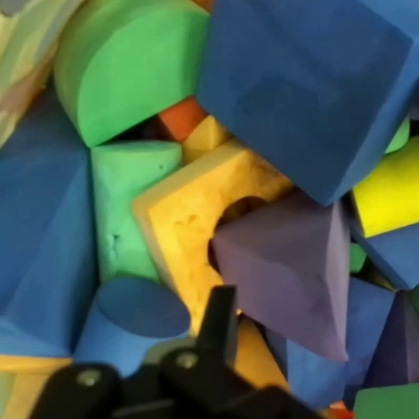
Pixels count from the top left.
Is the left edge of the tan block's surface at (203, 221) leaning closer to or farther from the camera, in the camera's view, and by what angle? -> closer by 34°
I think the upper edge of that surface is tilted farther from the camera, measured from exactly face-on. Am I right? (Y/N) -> N
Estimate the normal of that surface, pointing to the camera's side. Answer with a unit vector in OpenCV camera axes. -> [0.54, 0.26, -0.80]
